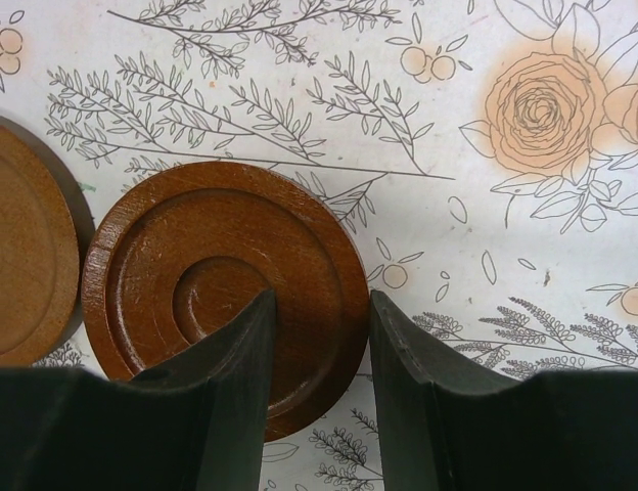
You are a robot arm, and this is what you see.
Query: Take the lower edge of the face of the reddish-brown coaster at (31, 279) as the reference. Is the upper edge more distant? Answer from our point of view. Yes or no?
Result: No
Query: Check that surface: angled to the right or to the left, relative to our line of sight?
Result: Left
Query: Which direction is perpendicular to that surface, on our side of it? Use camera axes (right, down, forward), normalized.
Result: [-0.20, 0.13, -0.97]
